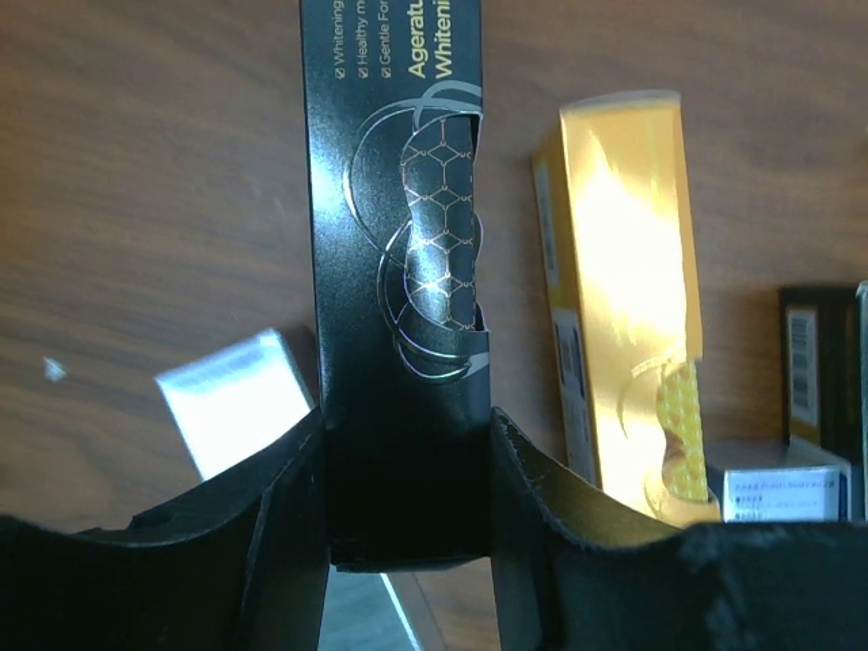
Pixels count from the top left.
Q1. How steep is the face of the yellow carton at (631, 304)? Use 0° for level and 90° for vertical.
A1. 2 degrees

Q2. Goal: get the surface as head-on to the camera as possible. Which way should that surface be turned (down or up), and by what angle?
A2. Turn it up by 2 degrees

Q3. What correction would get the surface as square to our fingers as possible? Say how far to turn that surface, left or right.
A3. 0 degrees

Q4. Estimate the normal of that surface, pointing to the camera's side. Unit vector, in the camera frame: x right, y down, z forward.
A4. (0.00, 0.07, -1.00)

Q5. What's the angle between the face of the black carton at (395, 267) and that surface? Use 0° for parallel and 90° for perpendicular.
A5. 2 degrees

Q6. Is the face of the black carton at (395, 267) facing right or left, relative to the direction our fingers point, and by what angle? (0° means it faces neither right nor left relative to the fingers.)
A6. Right by 2 degrees

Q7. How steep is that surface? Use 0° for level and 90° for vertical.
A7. 1 degree

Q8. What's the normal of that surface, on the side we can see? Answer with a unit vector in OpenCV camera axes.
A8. (0.03, 0.07, -1.00)

